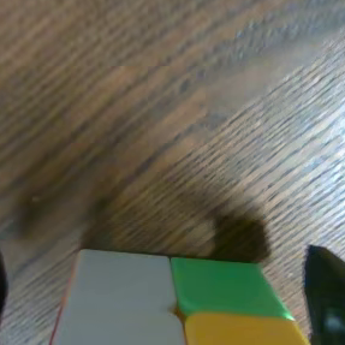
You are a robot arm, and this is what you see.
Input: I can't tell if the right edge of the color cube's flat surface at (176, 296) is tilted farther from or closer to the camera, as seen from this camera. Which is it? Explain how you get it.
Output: Normal (right, down, forward): [0.10, -0.97, -0.22]
Result: farther from the camera
